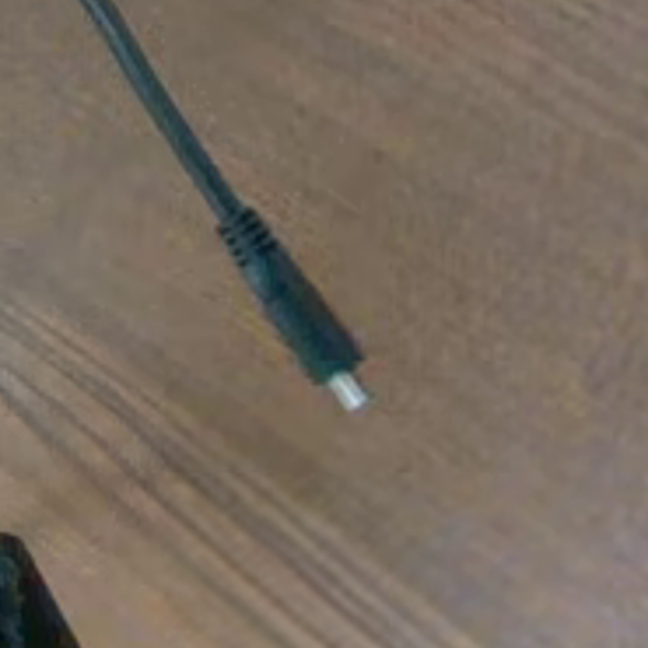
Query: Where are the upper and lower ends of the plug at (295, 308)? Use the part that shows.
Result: (230, 214) and (363, 405)
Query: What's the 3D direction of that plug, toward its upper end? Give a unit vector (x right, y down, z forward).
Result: [-0.55, -0.83, 0.11]
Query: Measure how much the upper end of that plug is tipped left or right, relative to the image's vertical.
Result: left by 35 degrees
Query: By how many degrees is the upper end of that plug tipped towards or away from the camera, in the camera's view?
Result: away by 8 degrees
